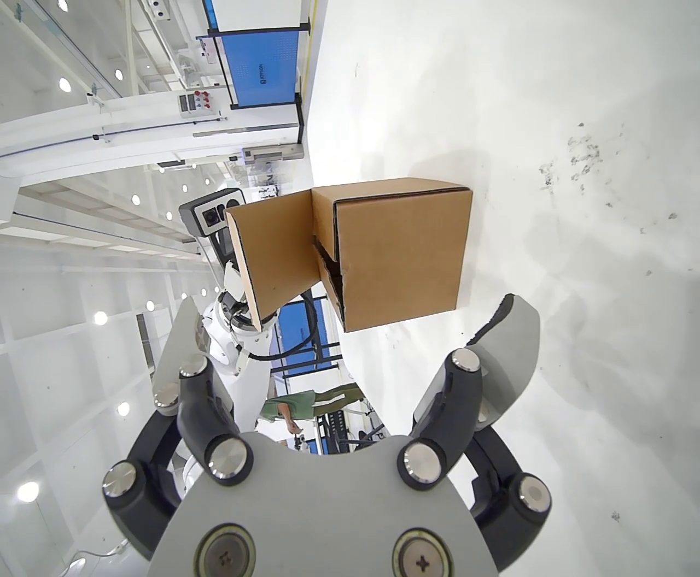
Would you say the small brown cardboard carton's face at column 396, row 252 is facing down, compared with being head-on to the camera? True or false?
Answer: true
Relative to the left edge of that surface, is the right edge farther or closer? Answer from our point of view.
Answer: farther
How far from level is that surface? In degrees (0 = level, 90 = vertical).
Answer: 87 degrees
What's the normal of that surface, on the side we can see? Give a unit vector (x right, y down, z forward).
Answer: [0.31, 0.45, -0.84]
